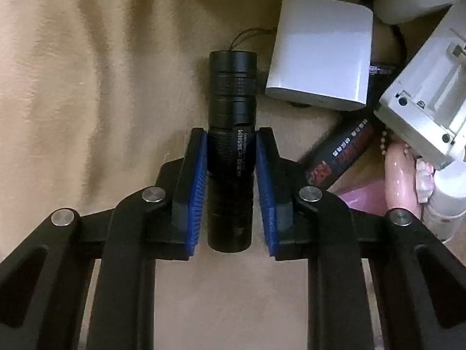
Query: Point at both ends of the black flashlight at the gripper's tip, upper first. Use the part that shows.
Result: (232, 51) and (229, 252)
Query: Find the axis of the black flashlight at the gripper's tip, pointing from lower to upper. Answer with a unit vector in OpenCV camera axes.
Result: (0.02, -0.95, -0.32)
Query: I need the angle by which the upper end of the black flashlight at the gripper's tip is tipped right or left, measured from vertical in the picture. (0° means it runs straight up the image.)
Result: right by 1 degree
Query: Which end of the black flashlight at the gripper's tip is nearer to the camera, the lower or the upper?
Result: upper
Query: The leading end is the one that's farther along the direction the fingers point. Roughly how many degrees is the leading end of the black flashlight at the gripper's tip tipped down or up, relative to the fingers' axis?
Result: up by 71 degrees
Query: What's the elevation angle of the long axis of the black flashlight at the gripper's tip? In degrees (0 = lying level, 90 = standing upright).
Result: 0 degrees
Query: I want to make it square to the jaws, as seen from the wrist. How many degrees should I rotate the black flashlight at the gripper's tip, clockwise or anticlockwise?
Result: turn it anticlockwise by 1 degree
